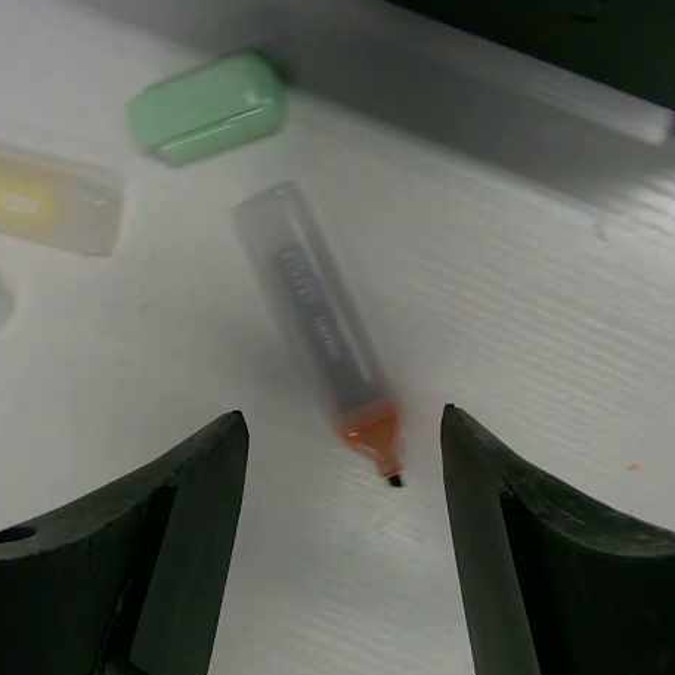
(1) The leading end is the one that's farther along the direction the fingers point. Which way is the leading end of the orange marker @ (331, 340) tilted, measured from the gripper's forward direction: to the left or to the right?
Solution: to the left
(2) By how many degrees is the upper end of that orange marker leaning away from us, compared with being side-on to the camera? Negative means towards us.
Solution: 2
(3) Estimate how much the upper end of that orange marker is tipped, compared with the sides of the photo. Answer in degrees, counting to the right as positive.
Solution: -26
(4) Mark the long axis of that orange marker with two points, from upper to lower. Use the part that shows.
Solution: (260, 192) and (400, 485)
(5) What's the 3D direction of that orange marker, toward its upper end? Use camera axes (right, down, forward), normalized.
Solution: [-0.43, -0.90, 0.03]
